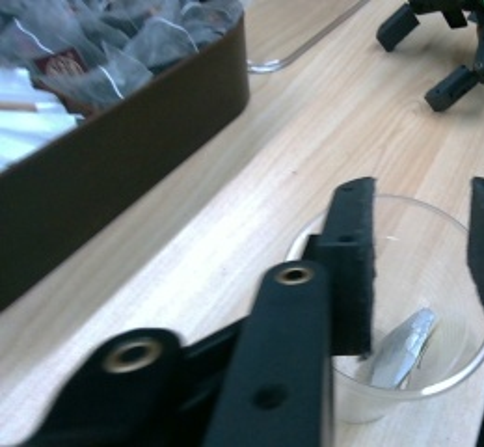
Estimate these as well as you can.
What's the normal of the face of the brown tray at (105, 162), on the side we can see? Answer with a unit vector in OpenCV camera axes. [0.81, 0.45, -0.39]
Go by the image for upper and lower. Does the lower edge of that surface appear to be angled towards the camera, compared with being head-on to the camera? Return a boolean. False
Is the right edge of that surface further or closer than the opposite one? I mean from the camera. Further.
